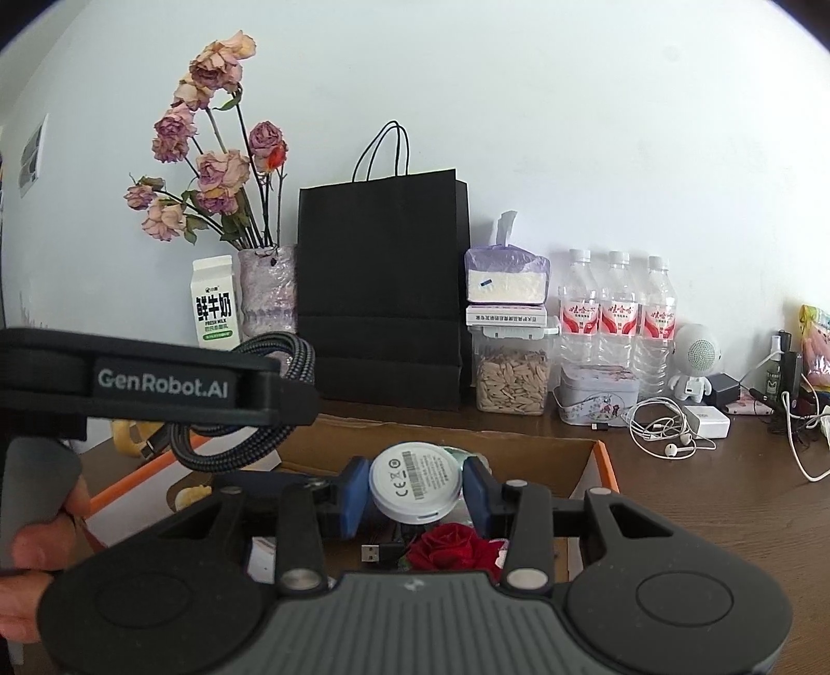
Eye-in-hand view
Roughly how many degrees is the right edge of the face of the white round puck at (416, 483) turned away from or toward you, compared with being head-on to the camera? toward by 3 degrees
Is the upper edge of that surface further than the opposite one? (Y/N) Y
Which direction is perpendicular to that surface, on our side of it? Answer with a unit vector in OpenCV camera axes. [-0.05, -0.87, -0.48]
